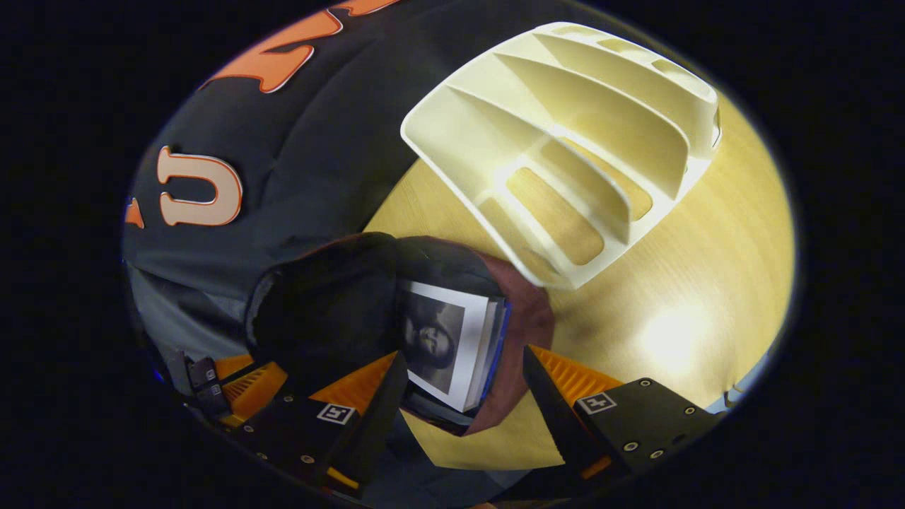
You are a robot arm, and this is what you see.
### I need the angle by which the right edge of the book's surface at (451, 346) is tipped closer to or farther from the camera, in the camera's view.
44° closer

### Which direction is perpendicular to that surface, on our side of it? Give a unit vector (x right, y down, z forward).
x=-0.69, y=-0.16, z=-0.71

